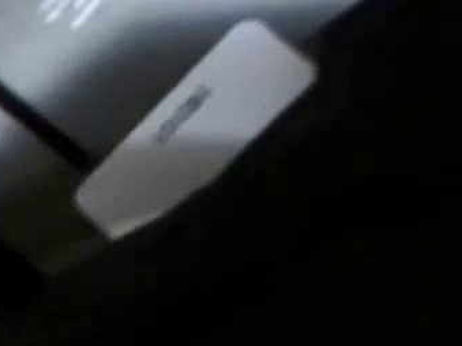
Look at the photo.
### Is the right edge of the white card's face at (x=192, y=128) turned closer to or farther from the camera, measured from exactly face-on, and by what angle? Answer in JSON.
{"direction": "farther", "degrees": 3}

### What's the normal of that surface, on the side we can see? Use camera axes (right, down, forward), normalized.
(0.09, 0.02, -1.00)

